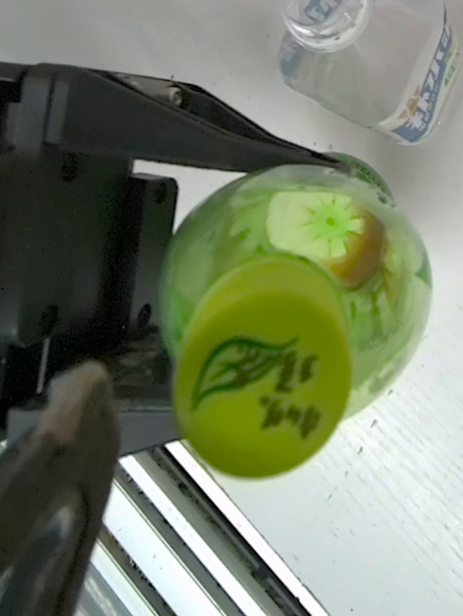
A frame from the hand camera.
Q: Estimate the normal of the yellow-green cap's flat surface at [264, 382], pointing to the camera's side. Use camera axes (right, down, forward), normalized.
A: [-0.11, 0.32, -0.94]
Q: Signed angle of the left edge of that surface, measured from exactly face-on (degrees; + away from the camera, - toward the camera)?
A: 4
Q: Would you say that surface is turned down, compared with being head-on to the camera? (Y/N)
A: Y
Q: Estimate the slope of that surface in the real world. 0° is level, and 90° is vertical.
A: 22°
